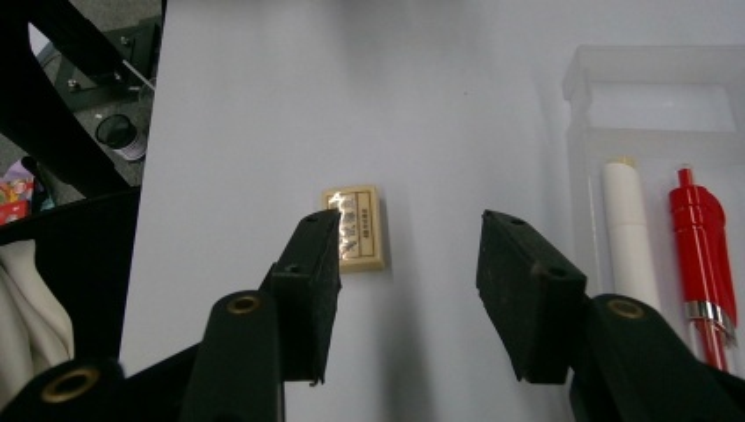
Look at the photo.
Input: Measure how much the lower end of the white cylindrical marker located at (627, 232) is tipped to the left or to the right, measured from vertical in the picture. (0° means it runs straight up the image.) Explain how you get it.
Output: Ends: lower (637, 309); upper (617, 158)
Result: right by 8 degrees
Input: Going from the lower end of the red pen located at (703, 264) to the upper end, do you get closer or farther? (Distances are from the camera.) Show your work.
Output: Ends: upper (690, 167); lower (718, 369)
Axis, lower to upper (right, down, forward): (0.19, -0.91, 0.37)
Result: farther
